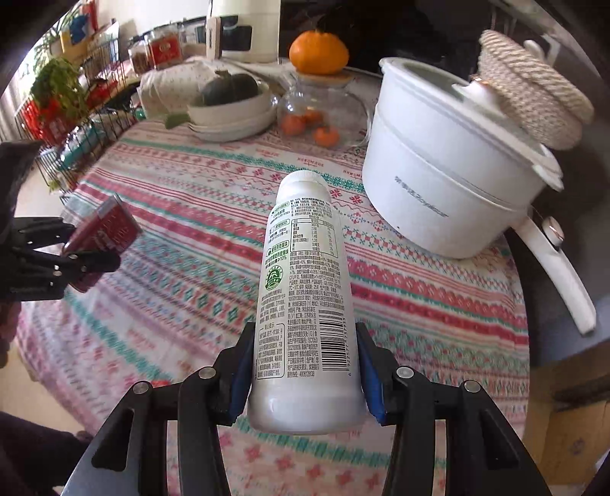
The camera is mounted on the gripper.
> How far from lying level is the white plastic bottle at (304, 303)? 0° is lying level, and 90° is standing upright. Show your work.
Ends: upper (306, 170); lower (303, 434)
Axis, lower to upper (right, down, forward): (0.01, -0.74, 0.67)
Up: (0.06, -0.53, -0.84)
Result: 10 deg
